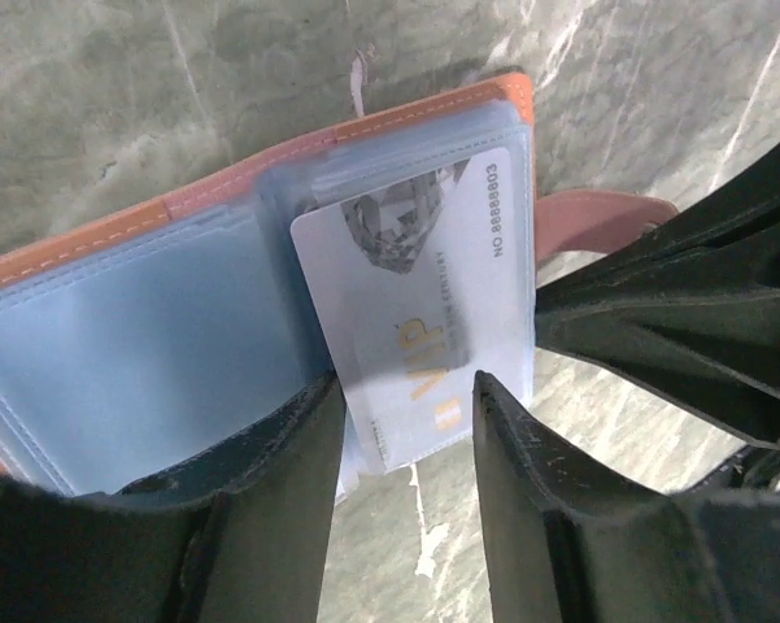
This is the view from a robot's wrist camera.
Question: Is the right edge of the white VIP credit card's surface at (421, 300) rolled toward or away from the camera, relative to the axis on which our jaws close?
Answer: away from the camera

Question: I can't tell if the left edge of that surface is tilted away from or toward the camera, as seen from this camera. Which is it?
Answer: toward the camera

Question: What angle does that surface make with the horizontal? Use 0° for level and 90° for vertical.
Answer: 6 degrees

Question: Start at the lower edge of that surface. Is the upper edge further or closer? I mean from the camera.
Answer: closer

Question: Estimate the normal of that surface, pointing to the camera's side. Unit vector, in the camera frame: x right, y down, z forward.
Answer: [0.41, 0.45, -0.80]

